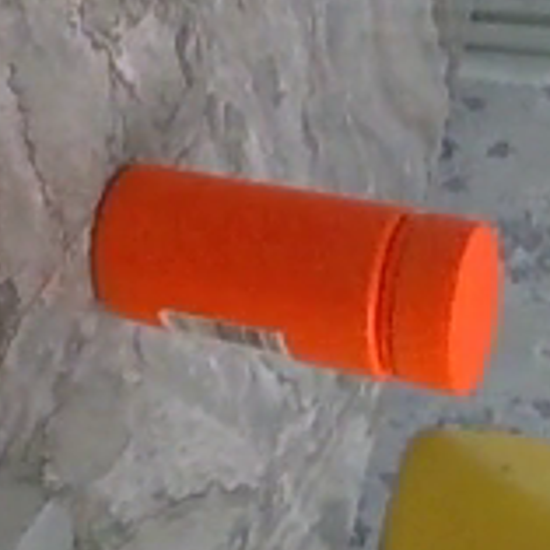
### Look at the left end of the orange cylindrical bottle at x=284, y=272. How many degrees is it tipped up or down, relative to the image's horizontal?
13° up.

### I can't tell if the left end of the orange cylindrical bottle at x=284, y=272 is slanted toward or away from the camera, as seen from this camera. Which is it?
Away from the camera.

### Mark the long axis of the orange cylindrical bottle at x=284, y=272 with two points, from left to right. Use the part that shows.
x=94, y=227 and x=495, y=321

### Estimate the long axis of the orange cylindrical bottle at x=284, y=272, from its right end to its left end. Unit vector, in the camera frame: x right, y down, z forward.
x=-0.92, y=-0.20, z=0.34

